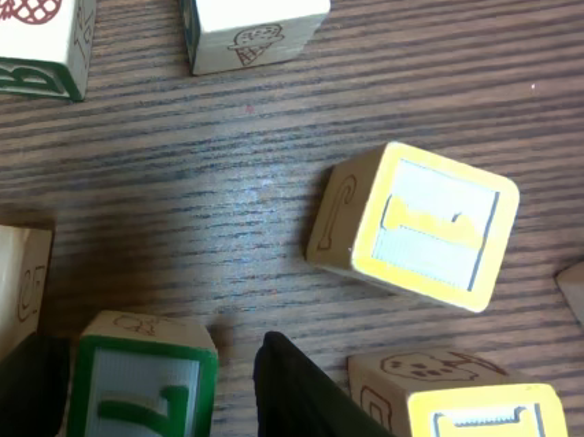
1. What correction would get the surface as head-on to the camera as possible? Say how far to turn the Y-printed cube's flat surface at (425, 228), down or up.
turn it down by 2°
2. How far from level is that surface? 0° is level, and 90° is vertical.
1°
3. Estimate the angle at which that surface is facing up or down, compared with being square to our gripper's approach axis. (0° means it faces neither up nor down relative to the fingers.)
up by 31°
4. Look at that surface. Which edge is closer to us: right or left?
the left edge
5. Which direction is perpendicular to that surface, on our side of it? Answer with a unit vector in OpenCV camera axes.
x=0.26, y=-0.04, z=-0.96
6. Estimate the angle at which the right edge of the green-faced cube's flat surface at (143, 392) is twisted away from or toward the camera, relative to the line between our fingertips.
toward the camera by 5°
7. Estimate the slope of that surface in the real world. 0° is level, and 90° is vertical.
3°
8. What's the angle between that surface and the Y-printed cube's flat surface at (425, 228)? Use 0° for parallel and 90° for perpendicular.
2°
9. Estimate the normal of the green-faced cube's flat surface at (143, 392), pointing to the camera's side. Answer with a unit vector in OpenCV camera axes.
x=0.23, y=-0.02, z=-0.97
